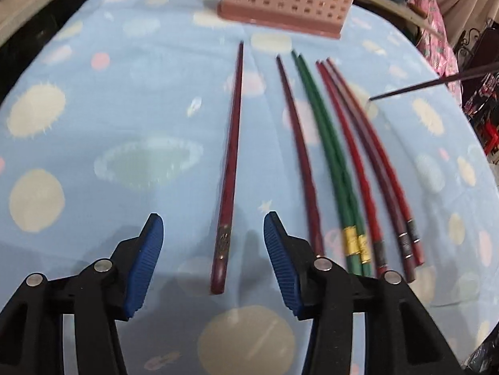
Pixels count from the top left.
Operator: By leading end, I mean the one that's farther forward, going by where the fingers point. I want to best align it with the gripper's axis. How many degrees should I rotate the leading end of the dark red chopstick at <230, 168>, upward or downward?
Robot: Turn it 41° downward
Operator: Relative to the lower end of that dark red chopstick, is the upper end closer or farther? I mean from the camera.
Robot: Farther
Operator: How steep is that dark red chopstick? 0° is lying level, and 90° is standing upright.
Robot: 1°
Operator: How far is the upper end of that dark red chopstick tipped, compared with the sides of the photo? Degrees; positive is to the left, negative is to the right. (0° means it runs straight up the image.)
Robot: -6
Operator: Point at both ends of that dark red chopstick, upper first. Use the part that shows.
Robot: <241, 41> and <216, 294>
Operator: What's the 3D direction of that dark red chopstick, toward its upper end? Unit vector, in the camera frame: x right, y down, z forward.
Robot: x=0.05, y=-0.90, z=0.44
